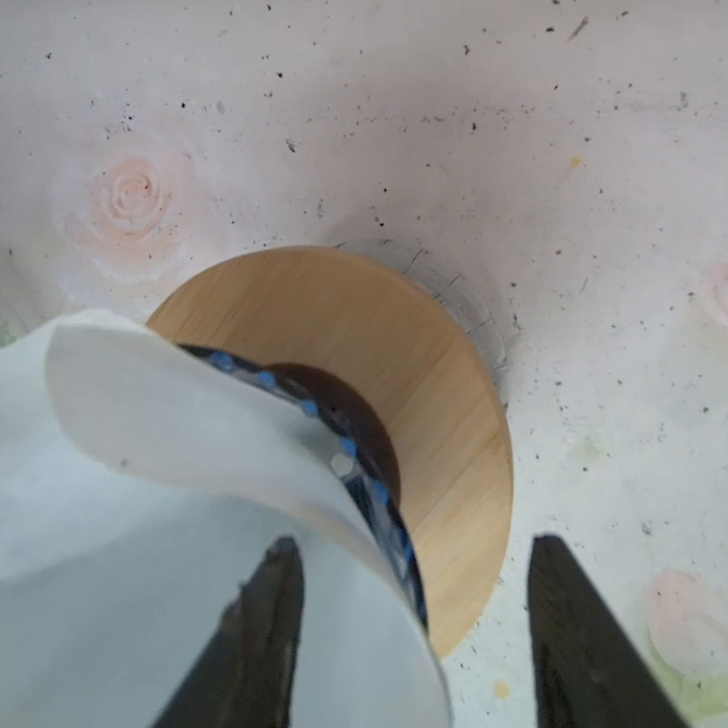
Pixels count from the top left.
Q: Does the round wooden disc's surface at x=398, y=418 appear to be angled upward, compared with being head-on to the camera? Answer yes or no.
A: No.
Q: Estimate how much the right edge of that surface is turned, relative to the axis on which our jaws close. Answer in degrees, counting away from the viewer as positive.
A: -12
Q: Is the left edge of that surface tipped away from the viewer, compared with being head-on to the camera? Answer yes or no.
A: Yes.
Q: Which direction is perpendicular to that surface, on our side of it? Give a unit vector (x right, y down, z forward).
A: [-0.28, 0.25, -0.93]
